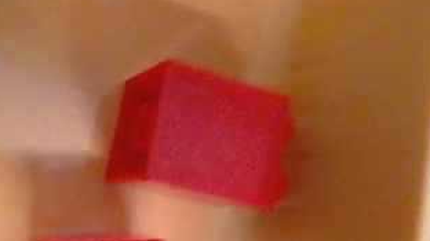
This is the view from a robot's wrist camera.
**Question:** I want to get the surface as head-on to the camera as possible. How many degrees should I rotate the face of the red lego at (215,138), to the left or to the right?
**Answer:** Turn it left by 29°

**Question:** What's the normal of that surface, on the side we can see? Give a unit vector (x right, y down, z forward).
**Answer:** [0.49, -0.09, -0.87]

